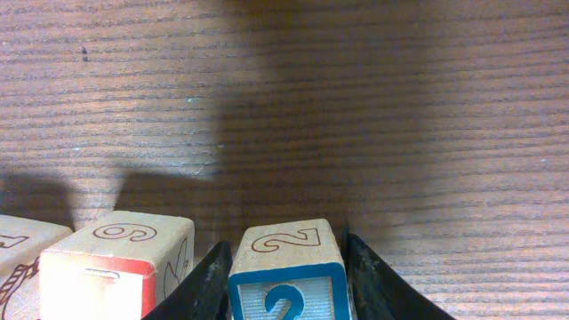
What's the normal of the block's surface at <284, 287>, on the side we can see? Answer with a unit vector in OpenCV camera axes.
(0.00, 0.13, -0.99)
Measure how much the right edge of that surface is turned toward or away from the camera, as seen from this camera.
0 degrees.
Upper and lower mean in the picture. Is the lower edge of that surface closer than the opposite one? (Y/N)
N
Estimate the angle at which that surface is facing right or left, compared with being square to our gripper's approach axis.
0 degrees.
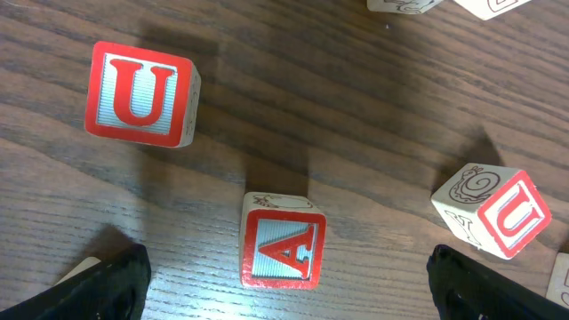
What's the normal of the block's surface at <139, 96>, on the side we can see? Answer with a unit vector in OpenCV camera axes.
(0.17, 0.08, -0.98)
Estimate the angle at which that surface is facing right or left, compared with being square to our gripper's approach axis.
Right by 11 degrees.
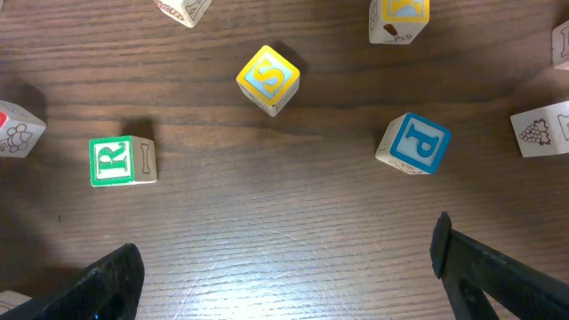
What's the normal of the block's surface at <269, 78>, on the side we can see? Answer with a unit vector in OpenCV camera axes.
(-0.03, -0.04, -1.00)
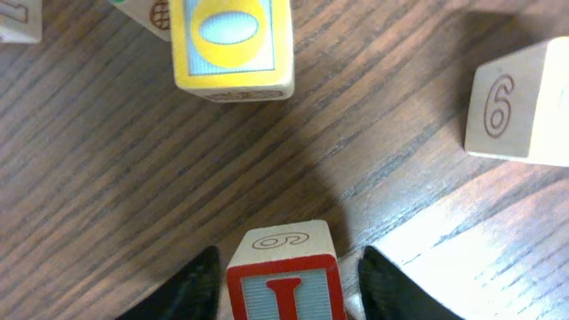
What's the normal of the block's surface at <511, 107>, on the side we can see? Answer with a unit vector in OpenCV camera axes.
(-1.00, -0.07, 0.05)
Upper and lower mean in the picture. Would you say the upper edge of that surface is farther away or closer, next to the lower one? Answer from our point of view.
Farther away.
